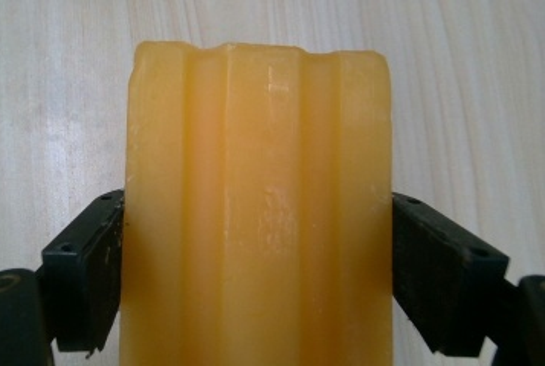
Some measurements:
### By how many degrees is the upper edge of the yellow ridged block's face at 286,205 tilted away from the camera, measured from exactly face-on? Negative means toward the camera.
0

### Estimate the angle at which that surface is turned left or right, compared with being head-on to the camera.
right by 17°

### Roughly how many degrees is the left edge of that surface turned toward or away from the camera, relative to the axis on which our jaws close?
toward the camera by 5°

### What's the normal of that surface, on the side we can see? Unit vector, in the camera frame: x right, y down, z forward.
(0.25, -0.07, -0.97)

